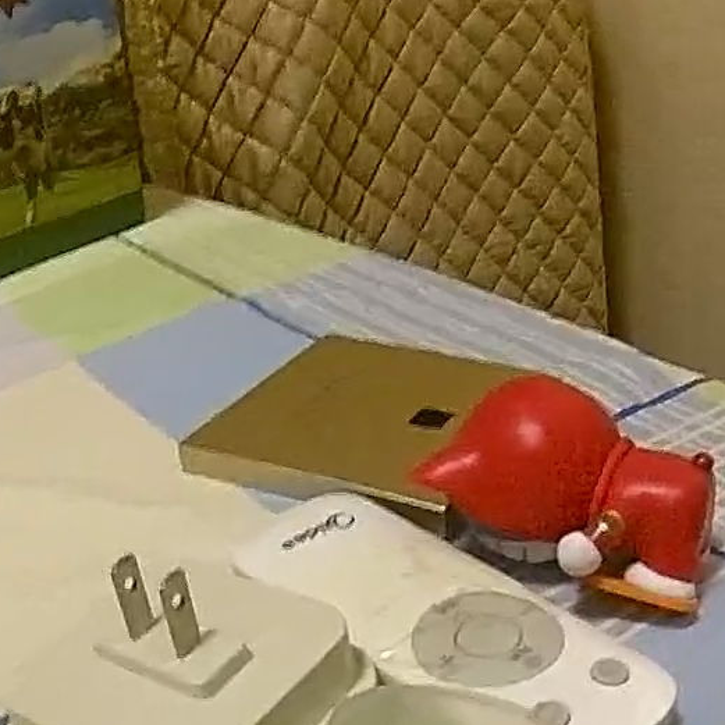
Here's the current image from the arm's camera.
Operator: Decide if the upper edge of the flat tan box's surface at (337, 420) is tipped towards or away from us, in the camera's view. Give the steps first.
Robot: Normal (right, down, forward): x=-0.06, y=-0.91, z=-0.42
Result: away
